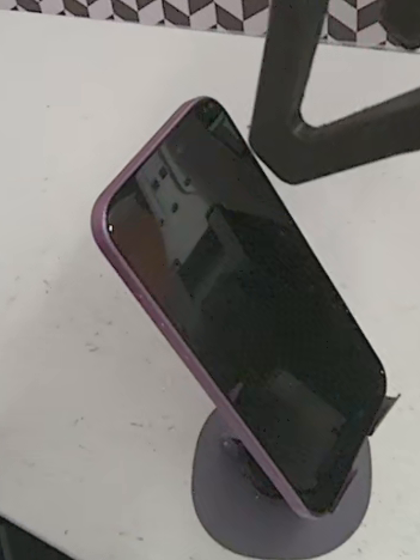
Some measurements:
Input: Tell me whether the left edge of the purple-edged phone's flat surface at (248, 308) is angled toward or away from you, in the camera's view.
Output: Toward me.
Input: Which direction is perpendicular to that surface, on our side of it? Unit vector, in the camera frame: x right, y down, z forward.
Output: x=0.65, y=-0.04, z=-0.76
